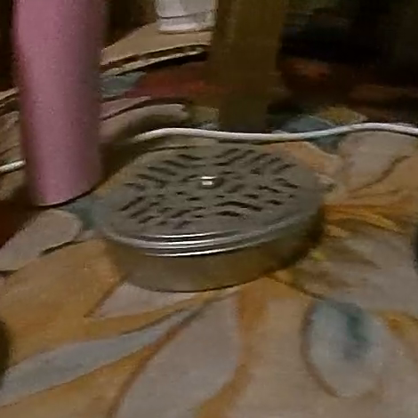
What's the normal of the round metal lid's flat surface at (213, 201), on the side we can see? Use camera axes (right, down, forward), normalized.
(-0.03, -0.86, -0.50)
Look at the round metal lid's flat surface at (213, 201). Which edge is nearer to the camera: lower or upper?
lower
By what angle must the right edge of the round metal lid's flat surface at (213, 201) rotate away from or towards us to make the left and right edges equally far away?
turn it away from us by 3 degrees
